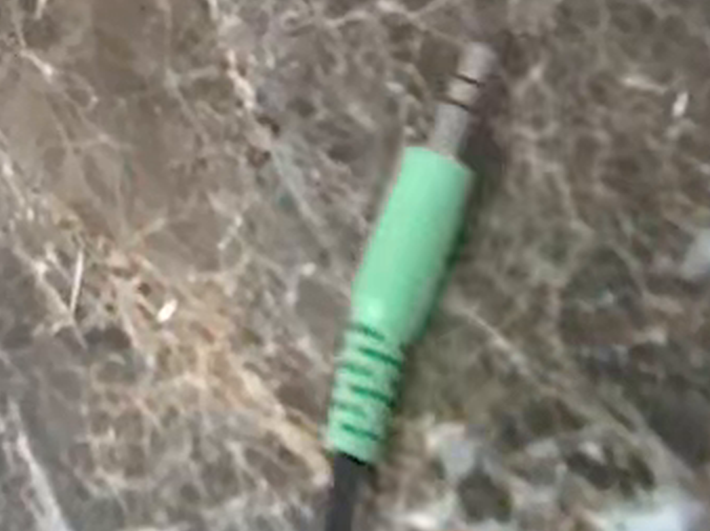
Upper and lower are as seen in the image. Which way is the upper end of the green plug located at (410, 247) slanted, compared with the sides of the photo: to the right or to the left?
Right.
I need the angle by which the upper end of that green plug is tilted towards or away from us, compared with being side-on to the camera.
Away by 17 degrees.
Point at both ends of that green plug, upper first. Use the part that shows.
(480, 43) and (339, 456)
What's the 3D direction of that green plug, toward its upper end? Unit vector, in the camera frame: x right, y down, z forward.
(0.36, -0.90, 0.26)
